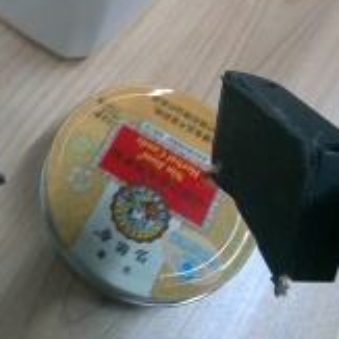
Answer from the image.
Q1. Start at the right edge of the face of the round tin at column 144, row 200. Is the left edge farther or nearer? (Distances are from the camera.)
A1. nearer

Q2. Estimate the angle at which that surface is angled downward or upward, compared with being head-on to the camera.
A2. 16 deg upward

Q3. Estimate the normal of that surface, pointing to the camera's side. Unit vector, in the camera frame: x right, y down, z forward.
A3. [0.29, -0.33, -0.90]

